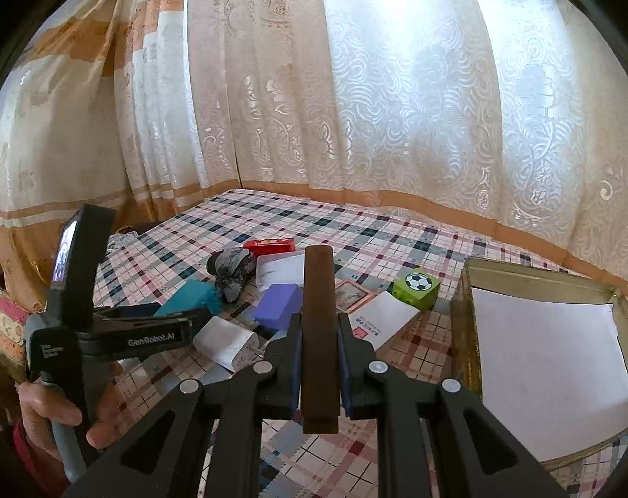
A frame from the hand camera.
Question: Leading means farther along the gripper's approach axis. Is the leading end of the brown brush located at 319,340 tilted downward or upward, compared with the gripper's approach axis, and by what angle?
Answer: 35 degrees upward

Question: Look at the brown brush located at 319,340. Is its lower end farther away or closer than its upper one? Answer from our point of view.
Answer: closer

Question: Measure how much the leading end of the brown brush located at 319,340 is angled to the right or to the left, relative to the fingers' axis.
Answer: 0 degrees

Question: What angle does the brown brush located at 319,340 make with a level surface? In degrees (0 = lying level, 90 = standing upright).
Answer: 16 degrees

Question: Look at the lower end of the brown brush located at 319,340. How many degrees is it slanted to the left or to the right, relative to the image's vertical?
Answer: 0 degrees

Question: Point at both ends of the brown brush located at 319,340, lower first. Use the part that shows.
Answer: 319,434 and 319,245

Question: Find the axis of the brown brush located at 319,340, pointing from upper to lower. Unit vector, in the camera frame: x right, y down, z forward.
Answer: [-0.01, 0.74, -0.68]

